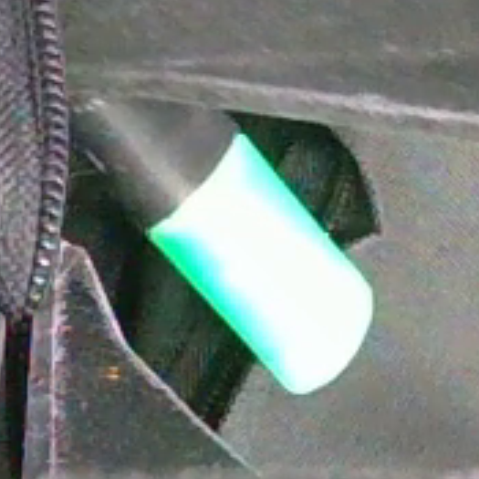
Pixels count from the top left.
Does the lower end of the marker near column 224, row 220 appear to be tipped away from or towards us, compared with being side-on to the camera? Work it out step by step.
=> Ends: lower column 355, row 357; upper column 98, row 88
Axis, upper to lower (right, down, forward): (0.60, 0.63, 0.50)
Result: Away.
